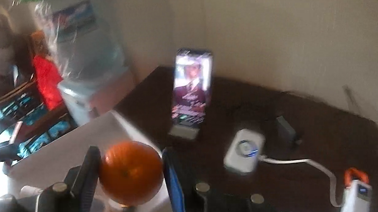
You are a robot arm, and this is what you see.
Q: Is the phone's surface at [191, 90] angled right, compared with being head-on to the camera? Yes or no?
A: no
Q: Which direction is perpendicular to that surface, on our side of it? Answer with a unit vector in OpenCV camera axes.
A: (-0.26, 0.18, -0.95)
